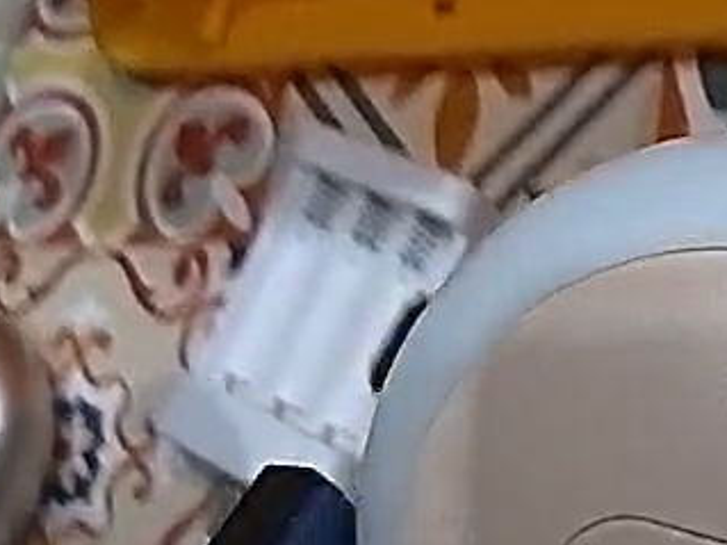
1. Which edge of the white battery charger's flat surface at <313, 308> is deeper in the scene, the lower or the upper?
upper
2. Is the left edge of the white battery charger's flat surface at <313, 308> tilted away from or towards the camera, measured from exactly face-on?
away
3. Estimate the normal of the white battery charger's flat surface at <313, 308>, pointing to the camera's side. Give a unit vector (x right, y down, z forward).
(-0.41, -0.29, -0.86)
